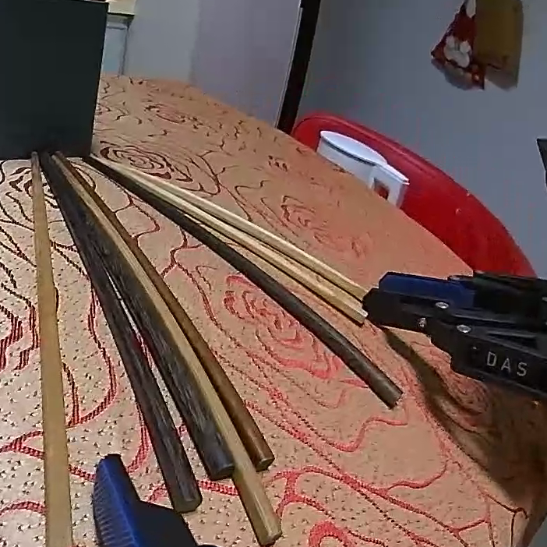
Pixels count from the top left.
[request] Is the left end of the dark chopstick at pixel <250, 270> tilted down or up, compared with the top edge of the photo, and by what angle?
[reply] 38° up
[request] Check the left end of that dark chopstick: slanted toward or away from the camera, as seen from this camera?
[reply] away
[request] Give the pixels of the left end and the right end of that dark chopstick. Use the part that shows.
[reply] <84, 157> and <398, 401>
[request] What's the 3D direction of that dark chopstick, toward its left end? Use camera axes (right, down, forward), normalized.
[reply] [-0.75, -0.54, 0.38]
